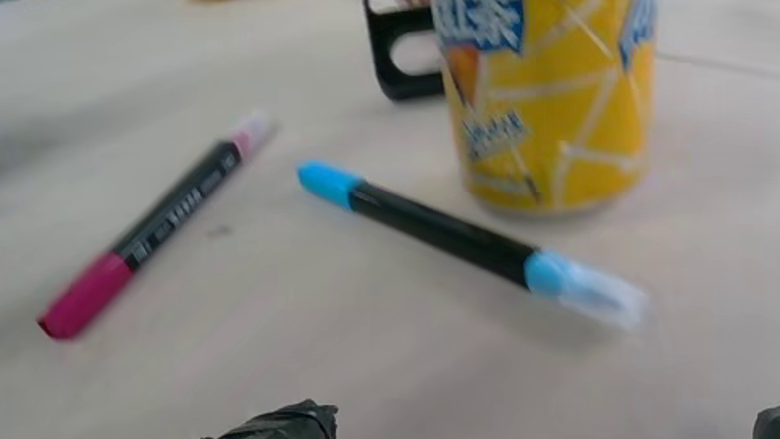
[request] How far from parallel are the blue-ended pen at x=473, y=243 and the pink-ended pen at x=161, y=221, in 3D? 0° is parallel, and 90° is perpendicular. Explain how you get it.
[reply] Ends: left x=298, y=169; right x=641, y=315
Axis, right to left (right, down, forward): [-0.65, -0.27, 0.71]
Other ends: upper x=267, y=115; lower x=48, y=334
Other axis, lower to upper: [0.33, -0.55, 0.76]
Result: 61 degrees
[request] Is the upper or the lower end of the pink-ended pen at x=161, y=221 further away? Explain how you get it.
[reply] Ends: upper x=267, y=115; lower x=48, y=334
Axis, lower to upper (right, down, forward): [0.33, -0.55, 0.76]
Result: Upper
